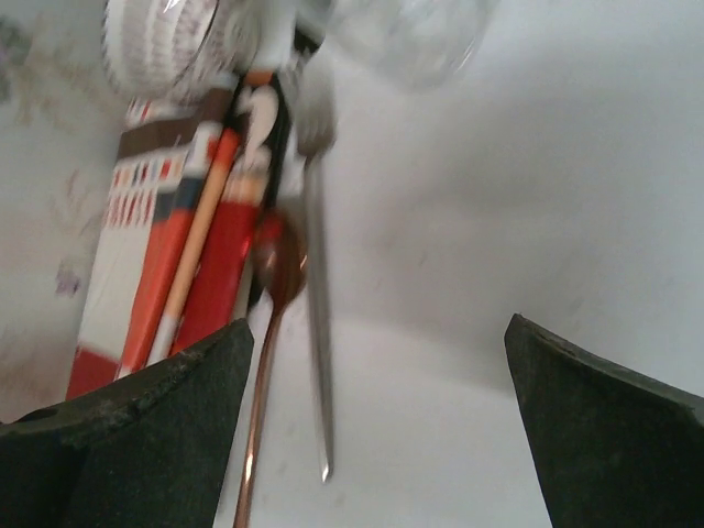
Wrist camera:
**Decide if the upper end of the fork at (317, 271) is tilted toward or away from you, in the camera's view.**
Away.

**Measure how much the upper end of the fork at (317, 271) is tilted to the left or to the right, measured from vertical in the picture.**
Left by 2°.

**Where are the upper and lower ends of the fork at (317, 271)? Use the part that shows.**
(309, 62) and (326, 482)

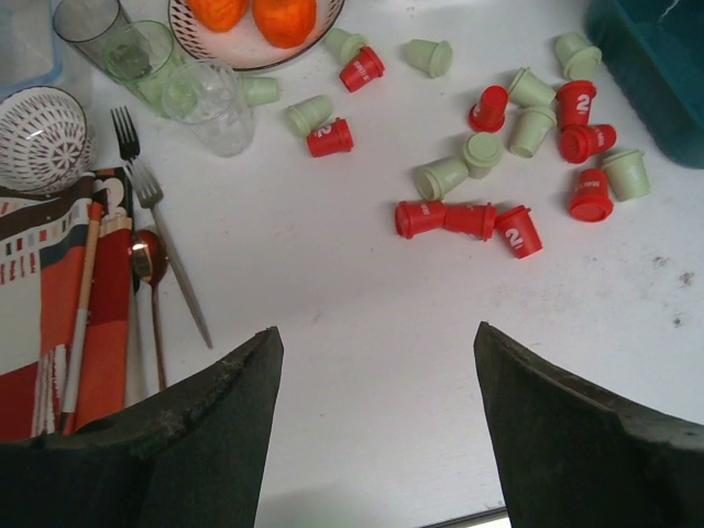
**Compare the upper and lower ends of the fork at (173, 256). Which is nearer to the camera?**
Lower.

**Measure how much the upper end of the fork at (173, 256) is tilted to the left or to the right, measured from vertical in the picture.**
Left by 22°.

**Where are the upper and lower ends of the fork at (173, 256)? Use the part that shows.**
(134, 159) and (211, 348)

